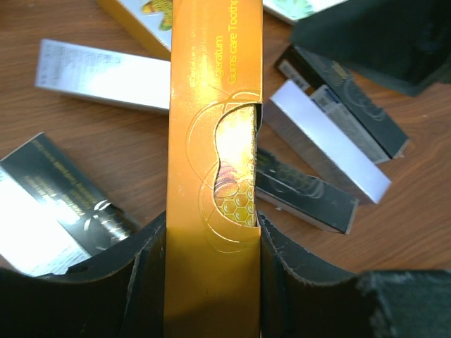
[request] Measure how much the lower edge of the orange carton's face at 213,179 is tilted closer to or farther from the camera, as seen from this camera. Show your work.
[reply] Normal (right, down, forward): x=-0.11, y=-0.08, z=-0.99
Result: Closer by 2 degrees
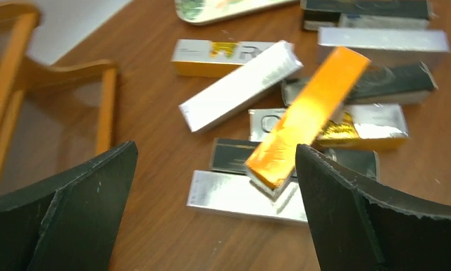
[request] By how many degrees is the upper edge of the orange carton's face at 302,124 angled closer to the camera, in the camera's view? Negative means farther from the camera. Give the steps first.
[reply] Normal (right, down, forward): x=-0.15, y=-0.39, z=-0.91
Result: -25
